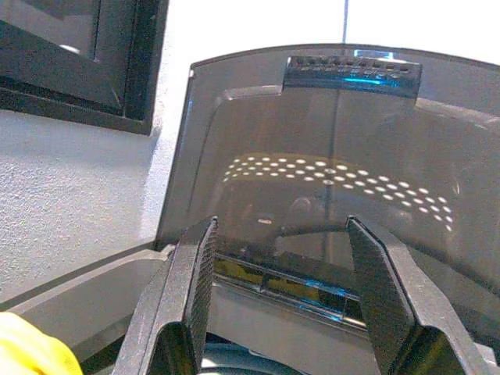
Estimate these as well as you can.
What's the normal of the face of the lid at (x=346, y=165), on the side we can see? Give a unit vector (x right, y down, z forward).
(-0.36, -0.02, -0.93)
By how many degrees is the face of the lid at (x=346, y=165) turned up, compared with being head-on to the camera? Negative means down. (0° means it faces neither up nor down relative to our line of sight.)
5
